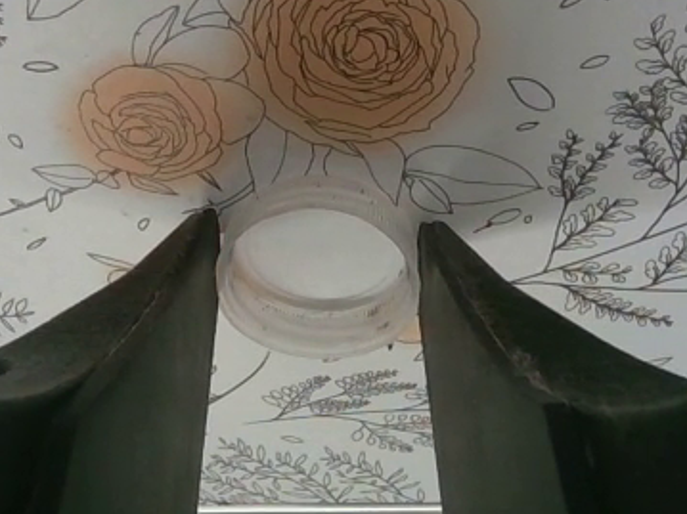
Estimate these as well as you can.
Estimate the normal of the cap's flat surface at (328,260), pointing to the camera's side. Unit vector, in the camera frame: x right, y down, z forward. x=-0.04, y=0.66, z=-0.75
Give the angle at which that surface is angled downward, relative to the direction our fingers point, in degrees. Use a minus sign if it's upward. -17
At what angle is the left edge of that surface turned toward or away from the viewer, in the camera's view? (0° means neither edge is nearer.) 4° away from the viewer
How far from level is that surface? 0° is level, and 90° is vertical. 5°
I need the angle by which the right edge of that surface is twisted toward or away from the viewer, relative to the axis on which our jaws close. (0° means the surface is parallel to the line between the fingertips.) 3° toward the viewer
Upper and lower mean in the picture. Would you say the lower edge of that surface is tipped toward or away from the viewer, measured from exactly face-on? away from the viewer
